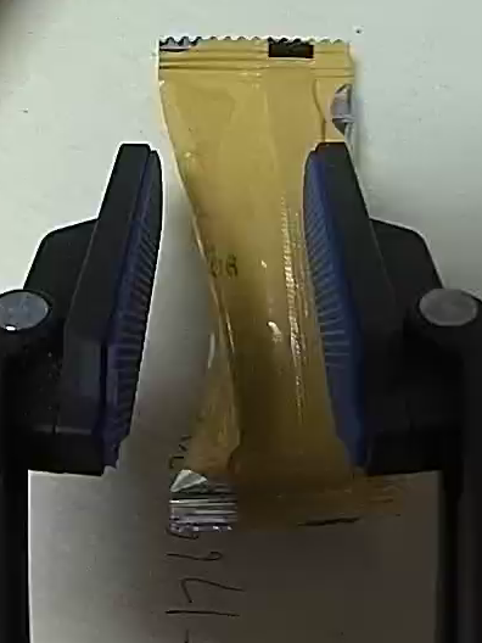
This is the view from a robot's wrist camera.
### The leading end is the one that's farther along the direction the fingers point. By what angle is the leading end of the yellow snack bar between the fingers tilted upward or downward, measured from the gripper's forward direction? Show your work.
Ends: upper 247,33; lower 269,528
Axis, lower to upper (right, down, forward): (-0.03, -0.98, 0.19)
Fingers: (-0.02, -0.66, 0.75)
Result: up by 38°

